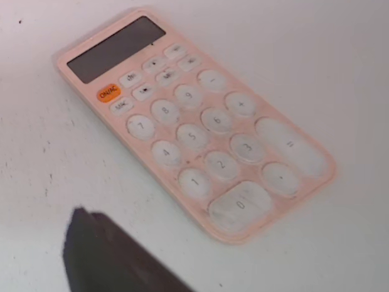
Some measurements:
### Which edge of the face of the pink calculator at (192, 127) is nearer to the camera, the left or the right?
the left edge

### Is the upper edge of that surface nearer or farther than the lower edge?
farther

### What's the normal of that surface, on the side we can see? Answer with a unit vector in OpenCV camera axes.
x=0.23, y=-0.43, z=-0.87

